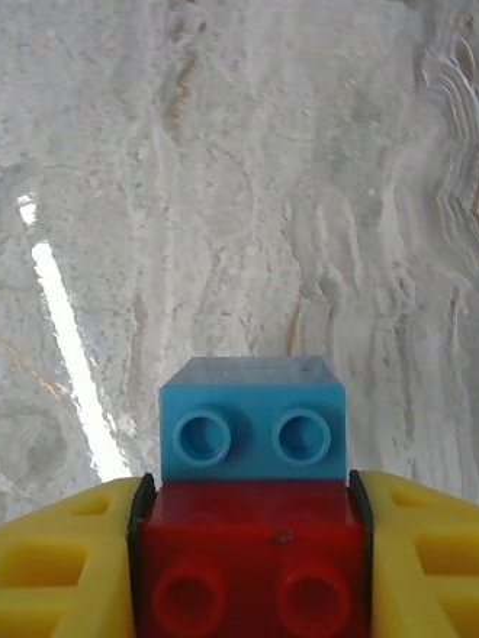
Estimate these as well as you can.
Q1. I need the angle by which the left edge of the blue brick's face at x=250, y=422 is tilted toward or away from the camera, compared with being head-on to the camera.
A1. Away from the camera by 5°

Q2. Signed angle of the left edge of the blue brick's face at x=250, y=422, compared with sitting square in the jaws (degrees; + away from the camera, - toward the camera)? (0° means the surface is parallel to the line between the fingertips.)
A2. 5

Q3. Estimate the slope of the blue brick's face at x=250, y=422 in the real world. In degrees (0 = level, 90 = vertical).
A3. 6°

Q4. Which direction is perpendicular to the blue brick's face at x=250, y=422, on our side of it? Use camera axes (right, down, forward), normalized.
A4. x=-0.11, y=-0.09, z=-0.99

